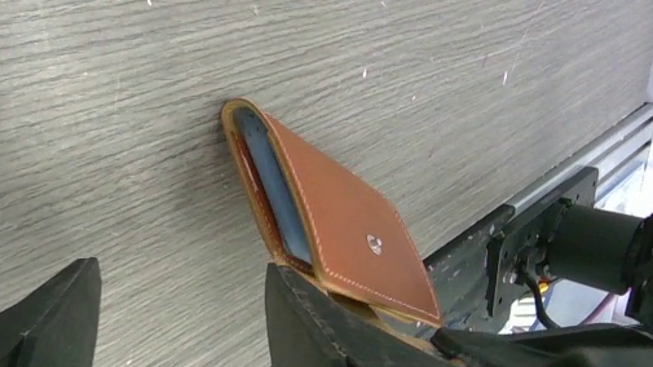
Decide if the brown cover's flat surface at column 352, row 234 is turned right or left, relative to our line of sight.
right

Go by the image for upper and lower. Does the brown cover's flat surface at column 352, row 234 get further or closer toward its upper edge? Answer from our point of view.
further

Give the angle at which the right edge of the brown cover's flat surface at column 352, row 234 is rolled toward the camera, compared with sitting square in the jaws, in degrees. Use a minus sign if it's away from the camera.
-43

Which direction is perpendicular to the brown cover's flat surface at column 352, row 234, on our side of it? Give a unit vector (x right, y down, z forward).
(0.79, -0.50, -0.36)

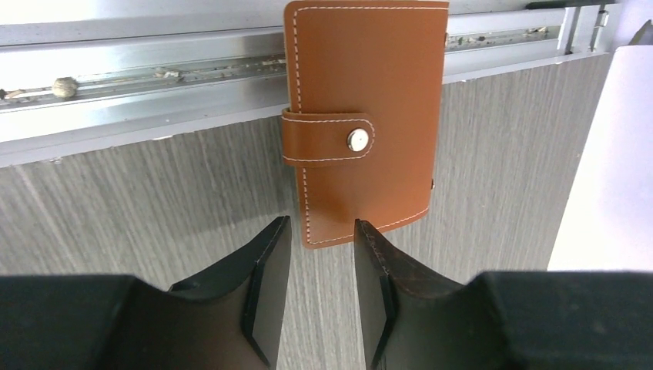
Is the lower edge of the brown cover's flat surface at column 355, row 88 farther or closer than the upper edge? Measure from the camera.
farther

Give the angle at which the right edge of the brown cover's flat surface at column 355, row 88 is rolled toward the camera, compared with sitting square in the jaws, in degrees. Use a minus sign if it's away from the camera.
-25

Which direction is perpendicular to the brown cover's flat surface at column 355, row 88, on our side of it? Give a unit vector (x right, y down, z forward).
(0.43, 0.36, -0.83)

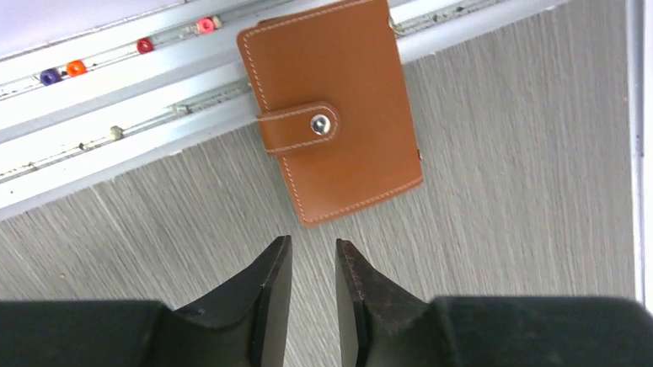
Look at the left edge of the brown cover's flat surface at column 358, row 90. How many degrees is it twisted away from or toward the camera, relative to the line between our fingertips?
toward by 15 deg

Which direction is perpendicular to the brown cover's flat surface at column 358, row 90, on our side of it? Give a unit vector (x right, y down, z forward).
(0.28, 0.19, -0.94)

